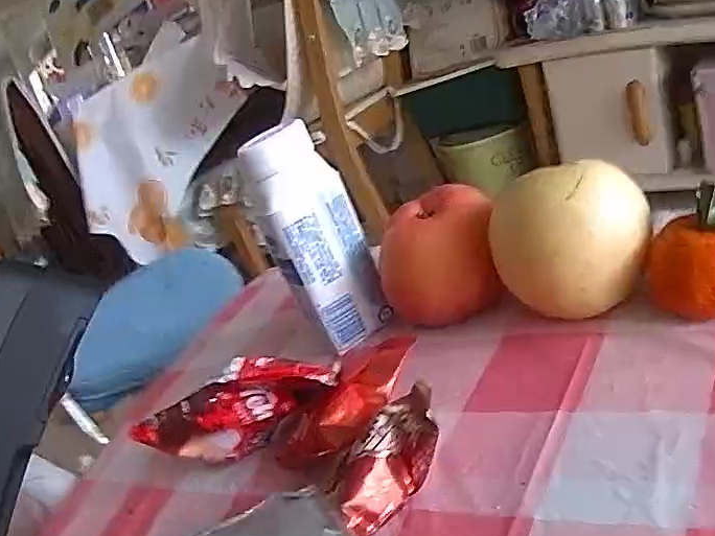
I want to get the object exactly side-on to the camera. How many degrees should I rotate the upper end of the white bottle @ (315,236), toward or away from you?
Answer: turn it 13 deg away from me
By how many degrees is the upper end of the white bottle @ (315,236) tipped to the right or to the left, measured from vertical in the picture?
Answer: 25 deg left
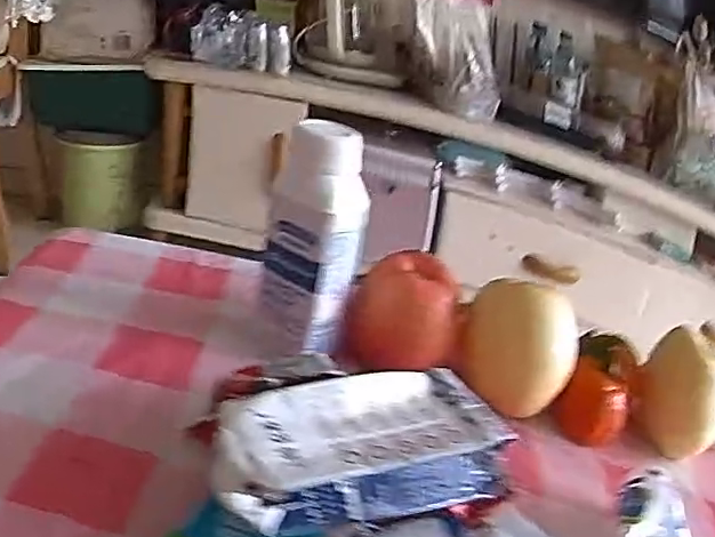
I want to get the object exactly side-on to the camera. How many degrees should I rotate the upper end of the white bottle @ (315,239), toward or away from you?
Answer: turn it 16 deg away from me
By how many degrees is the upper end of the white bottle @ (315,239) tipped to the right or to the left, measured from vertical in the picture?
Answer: 10 deg right
